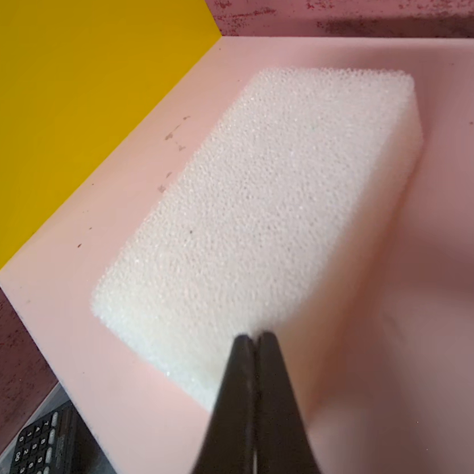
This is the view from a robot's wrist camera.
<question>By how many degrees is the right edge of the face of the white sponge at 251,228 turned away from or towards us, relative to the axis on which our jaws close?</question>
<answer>towards by 22 degrees</answer>
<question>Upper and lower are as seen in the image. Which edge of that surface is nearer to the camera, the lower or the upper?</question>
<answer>lower</answer>
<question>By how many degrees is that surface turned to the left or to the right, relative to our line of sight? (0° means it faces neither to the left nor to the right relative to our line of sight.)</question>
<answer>left by 25 degrees</answer>
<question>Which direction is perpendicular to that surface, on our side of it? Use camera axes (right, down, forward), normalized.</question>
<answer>x=-0.40, y=-0.49, z=-0.78</answer>
